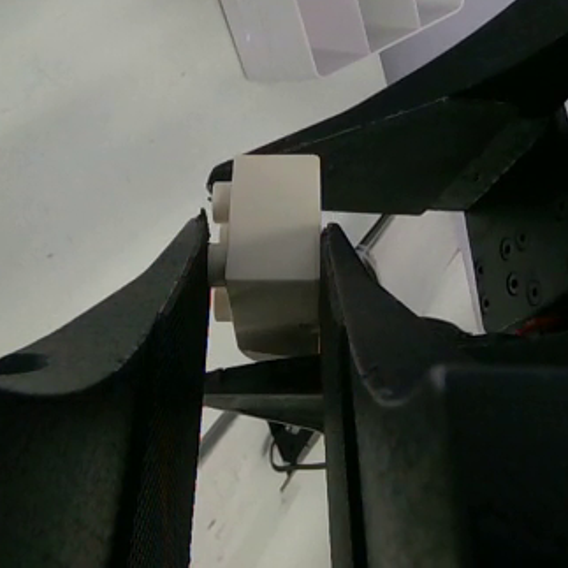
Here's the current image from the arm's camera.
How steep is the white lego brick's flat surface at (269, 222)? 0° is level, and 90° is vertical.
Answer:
58°.
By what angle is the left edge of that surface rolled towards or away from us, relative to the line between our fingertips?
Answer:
3° towards.
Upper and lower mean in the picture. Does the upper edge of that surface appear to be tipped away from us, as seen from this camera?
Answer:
Yes.
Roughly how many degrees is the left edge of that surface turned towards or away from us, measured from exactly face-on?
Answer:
1° towards.
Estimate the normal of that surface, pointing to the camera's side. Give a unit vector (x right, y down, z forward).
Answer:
[0.04, -0.41, -0.91]
